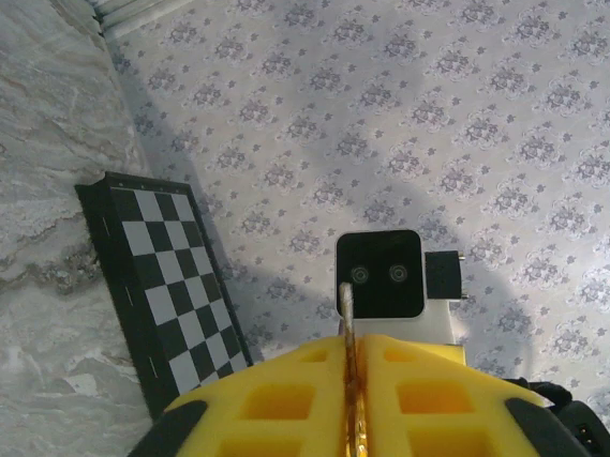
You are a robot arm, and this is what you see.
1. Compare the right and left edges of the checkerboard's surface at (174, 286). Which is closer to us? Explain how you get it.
Normal (right, down, forward): (0.90, -0.36, -0.24)
Result: the left edge
